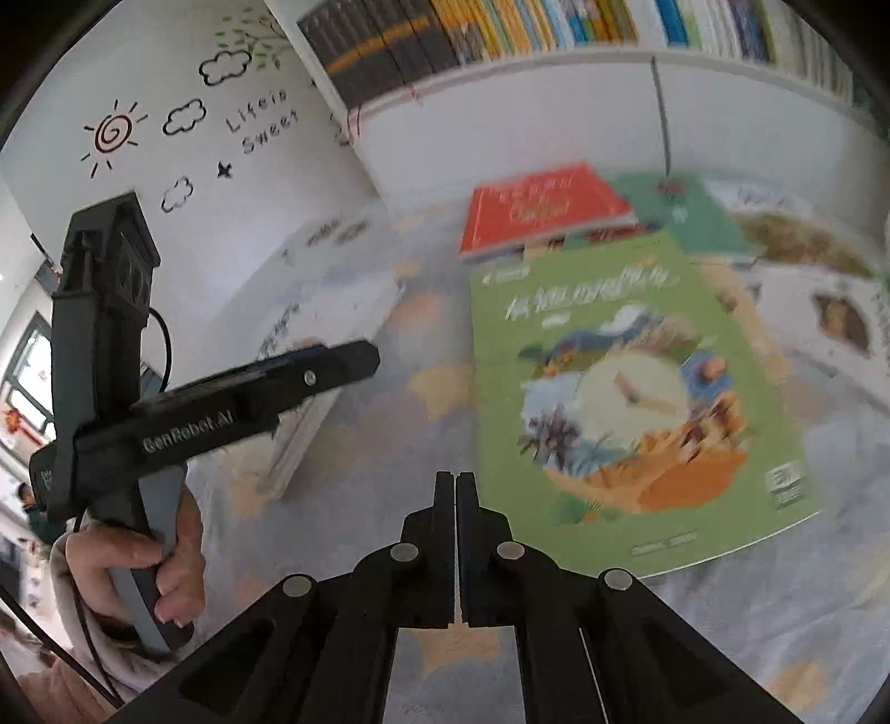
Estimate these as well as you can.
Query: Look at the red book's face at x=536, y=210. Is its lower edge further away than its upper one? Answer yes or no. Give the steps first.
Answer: Normal (right, down, forward): x=-0.41, y=-0.68, z=-0.61
Result: no
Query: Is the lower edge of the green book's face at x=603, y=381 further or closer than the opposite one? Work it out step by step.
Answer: Normal (right, down, forward): x=-0.44, y=-0.62, z=-0.65
Result: closer
